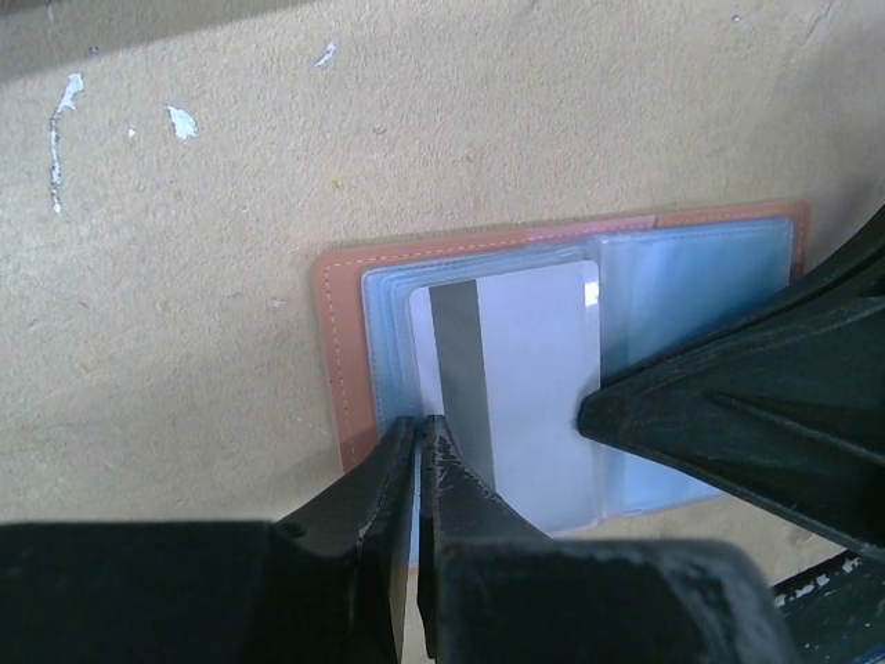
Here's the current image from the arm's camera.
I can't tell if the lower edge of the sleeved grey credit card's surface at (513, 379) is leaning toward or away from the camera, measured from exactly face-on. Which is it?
away from the camera
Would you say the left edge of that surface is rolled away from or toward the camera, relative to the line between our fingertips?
toward the camera
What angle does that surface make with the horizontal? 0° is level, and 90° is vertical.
4 deg
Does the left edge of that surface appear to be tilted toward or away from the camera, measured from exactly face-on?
toward the camera
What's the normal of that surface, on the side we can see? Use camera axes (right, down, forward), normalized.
(0.22, 0.24, -0.95)
